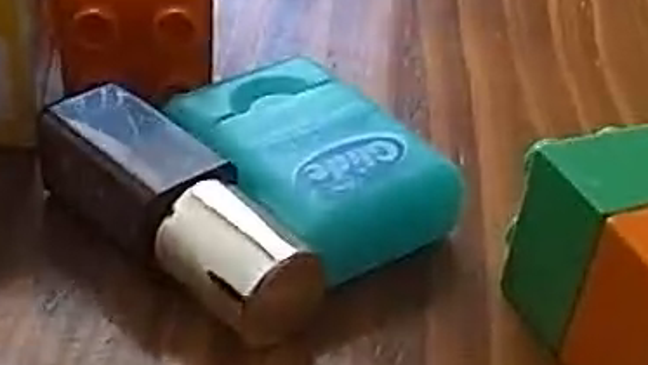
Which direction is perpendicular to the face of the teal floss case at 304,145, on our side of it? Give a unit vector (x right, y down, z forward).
[0.10, -0.79, -0.61]
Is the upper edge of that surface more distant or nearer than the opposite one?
more distant
